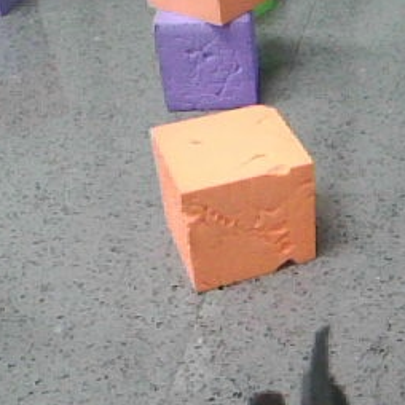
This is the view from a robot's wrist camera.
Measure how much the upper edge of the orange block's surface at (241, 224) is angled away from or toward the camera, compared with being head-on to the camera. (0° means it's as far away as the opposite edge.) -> Toward by 37°
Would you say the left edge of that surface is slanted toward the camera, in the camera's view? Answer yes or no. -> Yes
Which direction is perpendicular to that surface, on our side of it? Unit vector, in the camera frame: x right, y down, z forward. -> (0.27, 0.55, -0.79)
